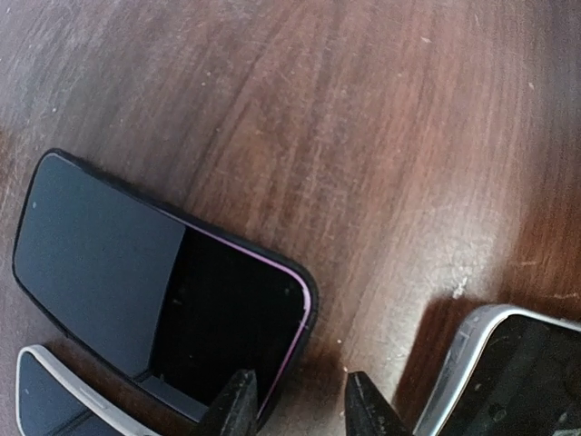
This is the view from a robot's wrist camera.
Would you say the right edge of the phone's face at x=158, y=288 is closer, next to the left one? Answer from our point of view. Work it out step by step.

Normal (right, down, forward): x=-0.14, y=-0.08, z=-0.99
Result: Yes.

